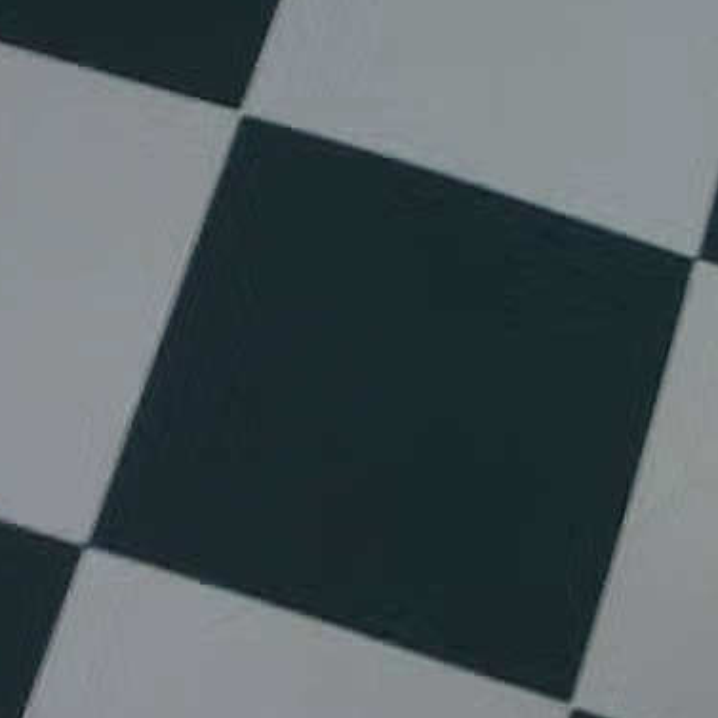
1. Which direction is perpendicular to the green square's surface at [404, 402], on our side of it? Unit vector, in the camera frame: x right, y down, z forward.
(0.05, -0.35, -0.94)
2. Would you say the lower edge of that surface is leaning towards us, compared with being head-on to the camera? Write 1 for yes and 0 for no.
1
